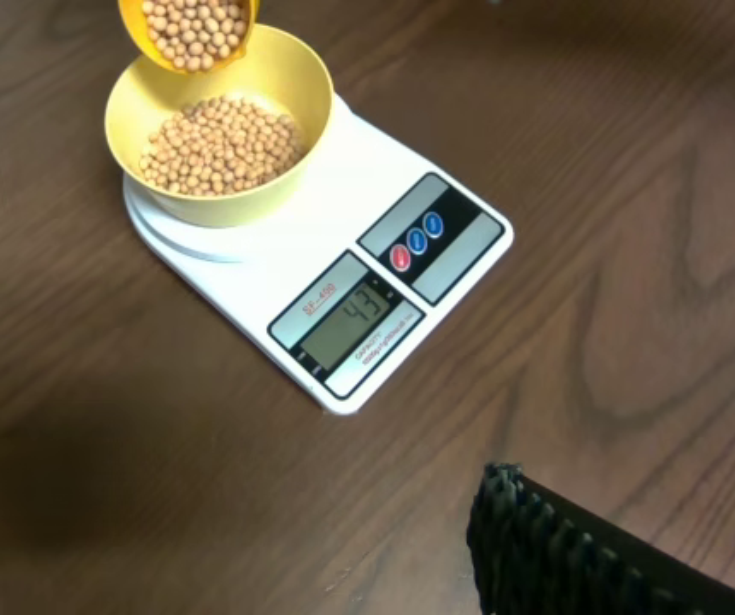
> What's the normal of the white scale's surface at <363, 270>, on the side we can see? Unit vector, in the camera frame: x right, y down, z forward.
x=0.21, y=-0.37, z=-0.91
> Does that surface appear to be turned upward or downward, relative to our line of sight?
Up.
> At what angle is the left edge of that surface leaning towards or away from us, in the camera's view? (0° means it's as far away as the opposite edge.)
13° towards.
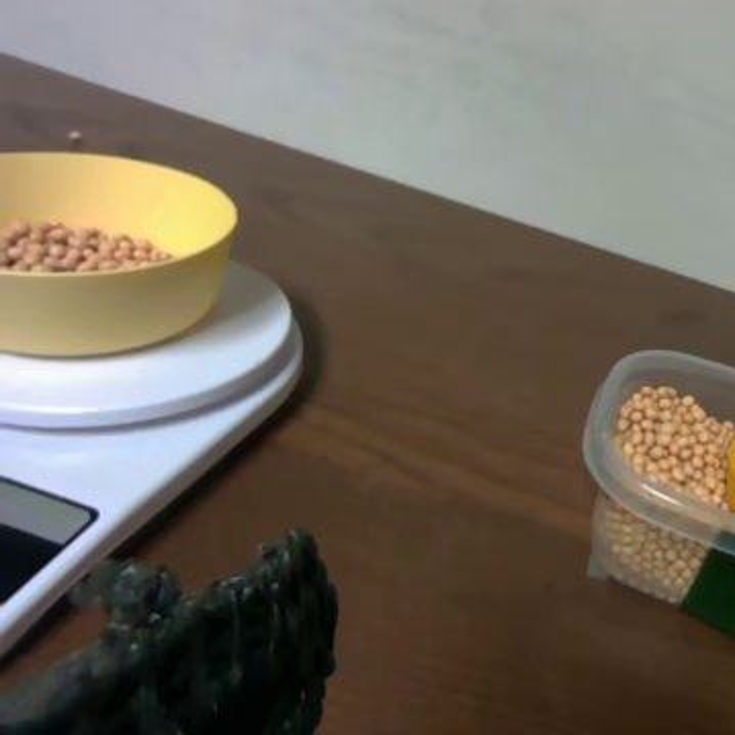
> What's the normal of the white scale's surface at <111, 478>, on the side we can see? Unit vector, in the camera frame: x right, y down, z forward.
x=0.01, y=-0.78, z=-0.63
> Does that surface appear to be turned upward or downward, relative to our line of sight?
Up.
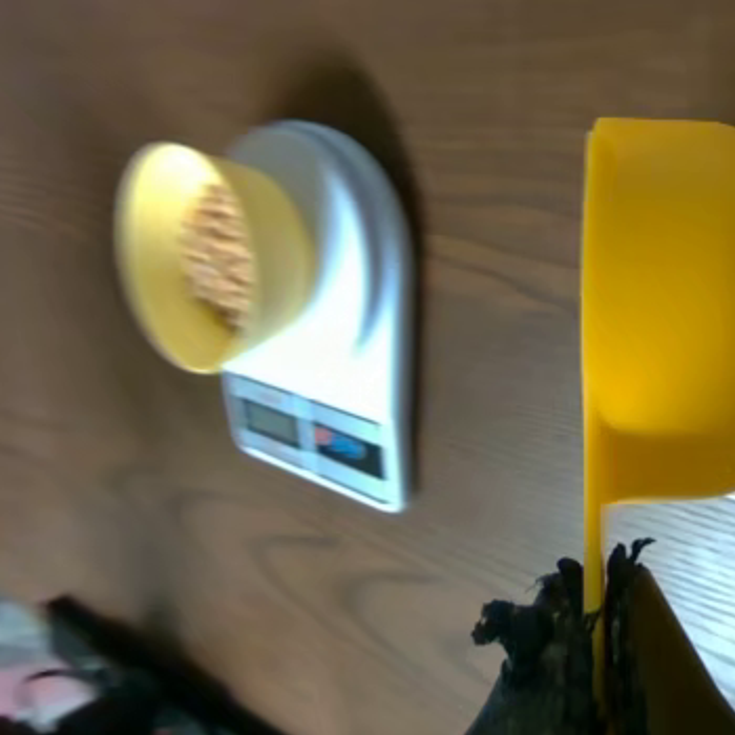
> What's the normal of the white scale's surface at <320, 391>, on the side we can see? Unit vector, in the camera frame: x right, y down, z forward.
x=-0.72, y=0.30, z=-0.63
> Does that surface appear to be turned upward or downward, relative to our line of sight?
Down.
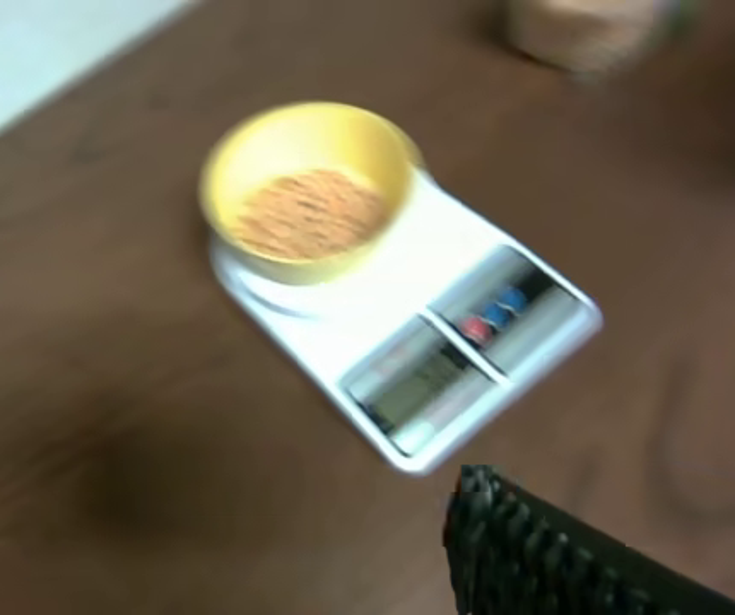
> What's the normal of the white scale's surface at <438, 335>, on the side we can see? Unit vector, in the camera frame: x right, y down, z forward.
x=0.13, y=-0.44, z=-0.89
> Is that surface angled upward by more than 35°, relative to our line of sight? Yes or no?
No.
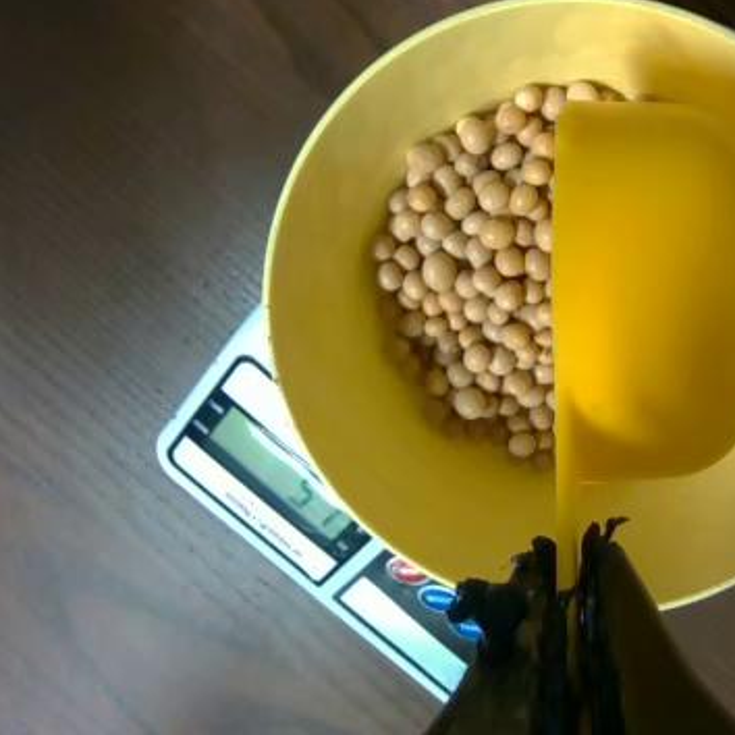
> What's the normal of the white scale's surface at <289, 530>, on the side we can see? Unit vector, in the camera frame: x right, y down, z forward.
x=-0.40, y=0.38, z=-0.83
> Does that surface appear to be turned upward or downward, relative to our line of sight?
Down.
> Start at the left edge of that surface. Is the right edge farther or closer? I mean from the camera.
Closer.
